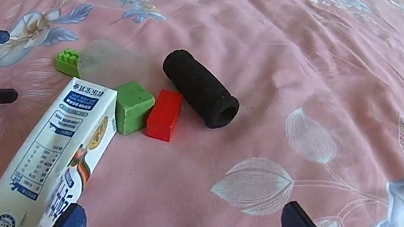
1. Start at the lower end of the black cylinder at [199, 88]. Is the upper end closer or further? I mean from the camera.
further
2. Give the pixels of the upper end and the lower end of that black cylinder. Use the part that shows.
[169, 54] and [228, 123]
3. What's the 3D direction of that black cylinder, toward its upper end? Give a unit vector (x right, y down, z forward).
(-0.53, -0.68, 0.51)
